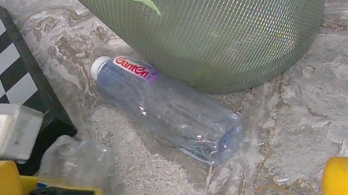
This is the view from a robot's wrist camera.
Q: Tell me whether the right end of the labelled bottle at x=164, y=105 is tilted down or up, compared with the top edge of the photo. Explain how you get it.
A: Ends: right x=236, y=150; left x=94, y=61
Result: down
